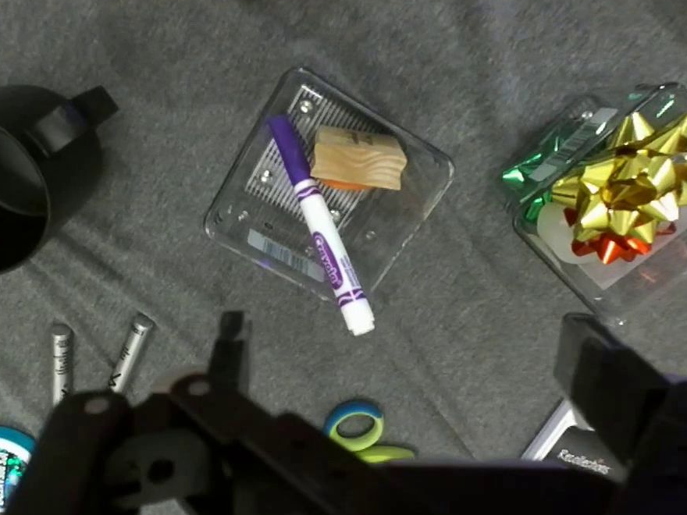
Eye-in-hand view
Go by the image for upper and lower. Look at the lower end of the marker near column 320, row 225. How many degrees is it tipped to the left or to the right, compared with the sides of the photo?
Right by 22 degrees
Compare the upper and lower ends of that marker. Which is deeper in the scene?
Upper
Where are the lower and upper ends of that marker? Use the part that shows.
column 364, row 333 and column 276, row 114
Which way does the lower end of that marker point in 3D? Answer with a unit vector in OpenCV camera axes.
x=0.36, y=0.89, z=-0.28
